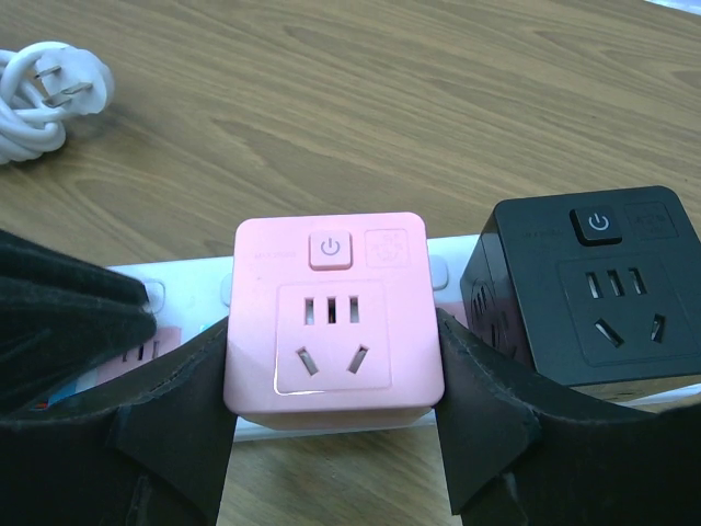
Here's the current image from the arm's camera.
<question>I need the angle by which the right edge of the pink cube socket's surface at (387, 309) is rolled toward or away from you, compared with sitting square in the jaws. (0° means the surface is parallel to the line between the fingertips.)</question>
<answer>2 degrees away from me</answer>
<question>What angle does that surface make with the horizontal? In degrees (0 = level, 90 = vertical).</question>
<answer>7 degrees</answer>
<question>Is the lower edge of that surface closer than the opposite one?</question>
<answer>yes</answer>
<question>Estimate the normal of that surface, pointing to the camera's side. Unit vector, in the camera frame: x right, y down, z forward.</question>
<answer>(0.01, -0.29, -0.96)</answer>
